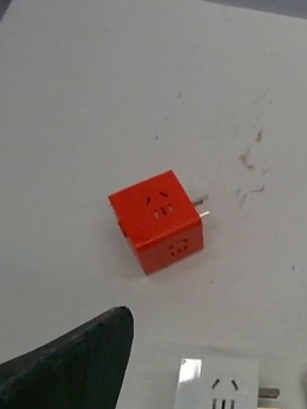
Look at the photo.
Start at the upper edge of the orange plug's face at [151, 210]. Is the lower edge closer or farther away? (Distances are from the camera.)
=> Closer.
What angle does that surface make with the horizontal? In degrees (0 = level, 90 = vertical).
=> 1°.
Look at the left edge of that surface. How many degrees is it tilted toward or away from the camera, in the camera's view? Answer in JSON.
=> {"direction": "away", "degrees": 8}
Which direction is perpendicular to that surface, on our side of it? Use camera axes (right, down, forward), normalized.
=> (-0.12, -0.47, -0.87)
